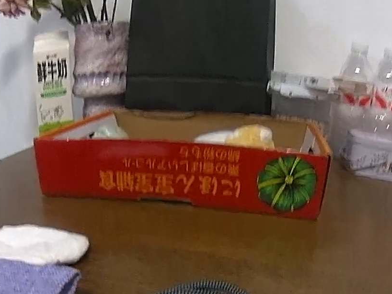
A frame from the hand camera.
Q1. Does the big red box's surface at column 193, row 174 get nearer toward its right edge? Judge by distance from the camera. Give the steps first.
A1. Normal (right, down, forward): x=-0.21, y=0.26, z=-0.94
Result: Yes

